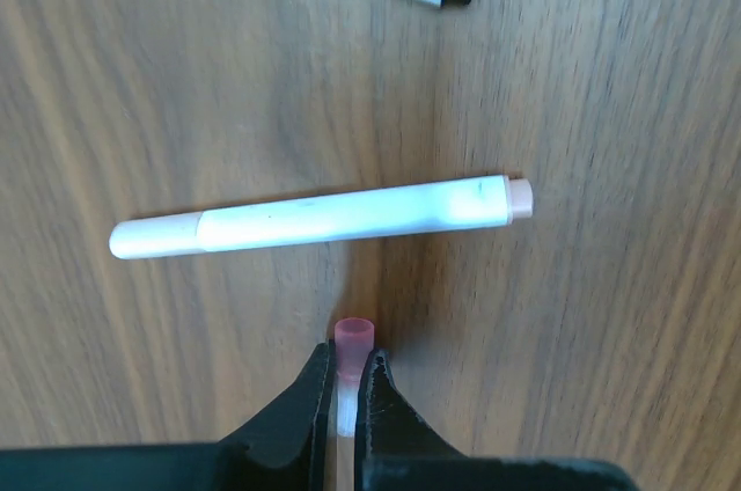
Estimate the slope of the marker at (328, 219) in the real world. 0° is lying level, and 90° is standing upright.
0°

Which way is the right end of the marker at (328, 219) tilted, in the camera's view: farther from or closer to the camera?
closer to the camera

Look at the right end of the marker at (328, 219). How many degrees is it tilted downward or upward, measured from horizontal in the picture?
6° upward

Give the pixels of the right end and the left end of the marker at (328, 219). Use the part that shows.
(532, 197) and (109, 243)

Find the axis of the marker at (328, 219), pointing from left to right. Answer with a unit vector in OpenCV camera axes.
x=0.97, y=-0.09, z=-0.21

